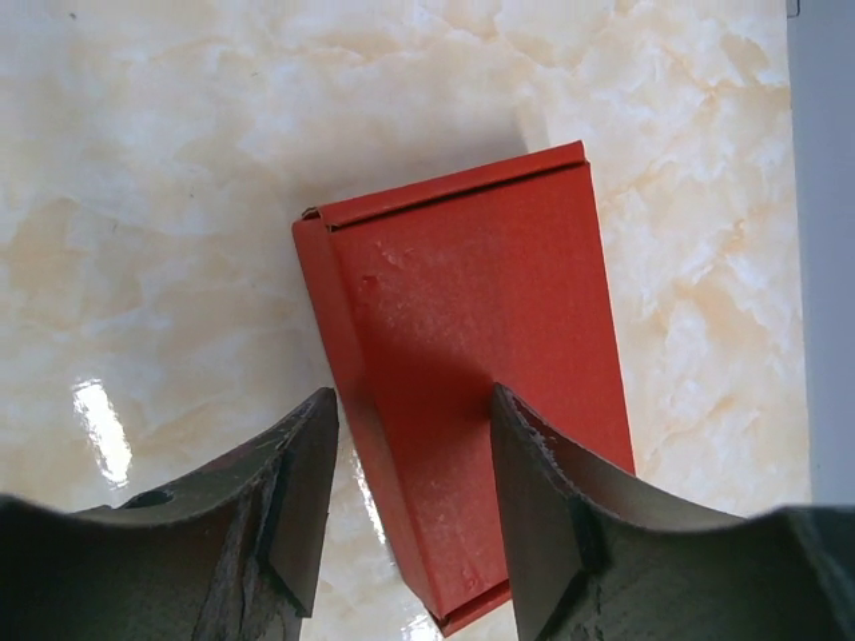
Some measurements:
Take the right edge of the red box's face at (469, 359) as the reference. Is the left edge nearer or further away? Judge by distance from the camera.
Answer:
nearer
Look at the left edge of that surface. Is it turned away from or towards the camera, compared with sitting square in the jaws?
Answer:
towards
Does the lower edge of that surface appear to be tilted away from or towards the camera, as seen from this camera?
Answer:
away
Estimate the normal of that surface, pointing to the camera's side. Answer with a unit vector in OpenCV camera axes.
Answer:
(0.45, 0.14, -0.88)
